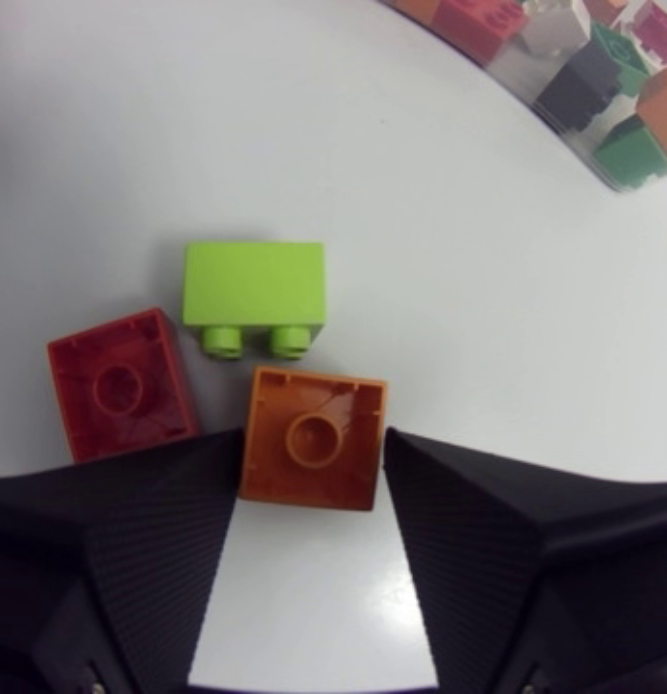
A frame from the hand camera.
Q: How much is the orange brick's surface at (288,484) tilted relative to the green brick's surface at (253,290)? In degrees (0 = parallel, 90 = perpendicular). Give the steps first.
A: Normal (right, down, forward): (0.07, -0.23, -0.97)
Other normal: (0.15, -0.14, -0.98)
Result: 7°
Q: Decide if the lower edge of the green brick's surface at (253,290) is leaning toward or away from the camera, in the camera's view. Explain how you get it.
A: Normal (right, down, forward): (0.15, -0.14, -0.98)
Result: Toward the camera
